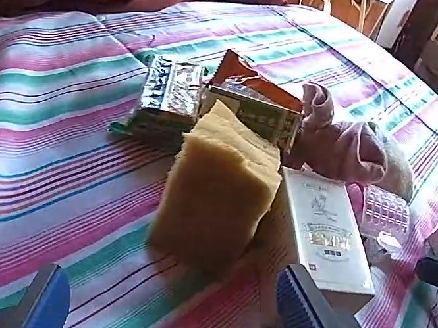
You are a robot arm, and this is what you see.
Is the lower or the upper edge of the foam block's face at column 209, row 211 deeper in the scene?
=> lower
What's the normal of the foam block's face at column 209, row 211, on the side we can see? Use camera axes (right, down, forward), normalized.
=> [-0.23, 0.32, -0.92]
